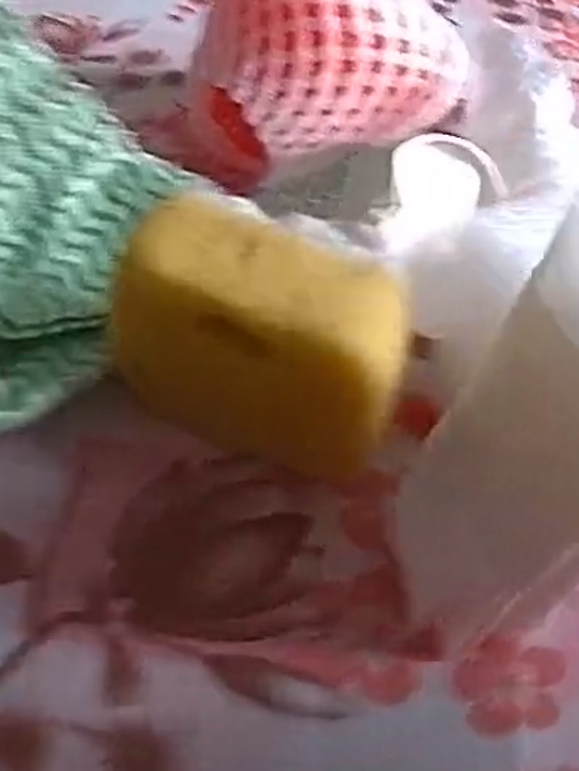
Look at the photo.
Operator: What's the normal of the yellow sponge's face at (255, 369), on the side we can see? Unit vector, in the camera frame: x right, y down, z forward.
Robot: x=-0.42, y=0.67, z=-0.61
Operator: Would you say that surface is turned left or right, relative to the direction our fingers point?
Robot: left
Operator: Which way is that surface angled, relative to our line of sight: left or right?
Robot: left
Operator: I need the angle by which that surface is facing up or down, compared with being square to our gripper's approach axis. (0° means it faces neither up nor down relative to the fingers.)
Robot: down by 22 degrees
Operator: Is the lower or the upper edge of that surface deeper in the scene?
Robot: lower
